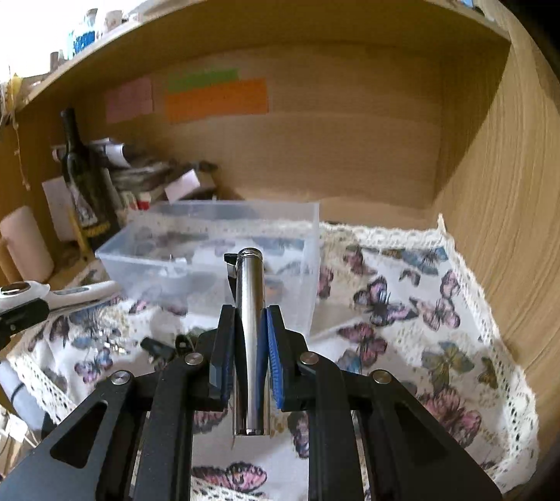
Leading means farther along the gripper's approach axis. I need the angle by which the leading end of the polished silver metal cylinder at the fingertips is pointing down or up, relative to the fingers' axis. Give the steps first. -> Ends: upper <248, 247>; lower <252, 435>
Axis, lower to upper (right, down, forward): (-0.10, -0.74, 0.67)
Fingers: (-0.13, -0.23, 0.96)
Result: 34° up
